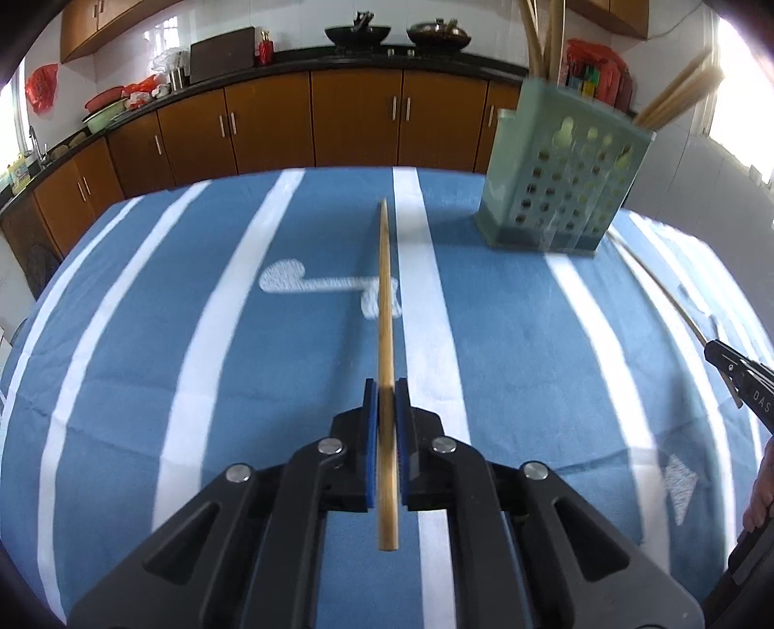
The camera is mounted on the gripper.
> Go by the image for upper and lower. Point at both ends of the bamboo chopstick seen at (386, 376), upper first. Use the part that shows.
(383, 199) and (388, 550)
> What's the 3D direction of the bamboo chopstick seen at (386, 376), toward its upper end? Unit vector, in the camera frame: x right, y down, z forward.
x=-0.01, y=-0.71, z=0.71
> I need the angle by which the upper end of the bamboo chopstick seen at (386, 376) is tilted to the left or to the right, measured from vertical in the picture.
1° left
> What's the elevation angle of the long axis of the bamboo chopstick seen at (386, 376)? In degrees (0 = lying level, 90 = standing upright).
5°
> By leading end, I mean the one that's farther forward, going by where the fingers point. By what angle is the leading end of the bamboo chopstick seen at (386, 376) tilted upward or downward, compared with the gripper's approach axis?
30° up
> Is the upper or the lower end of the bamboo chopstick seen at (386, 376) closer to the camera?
lower
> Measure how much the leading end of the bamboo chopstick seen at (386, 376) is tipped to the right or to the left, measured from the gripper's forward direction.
1° left
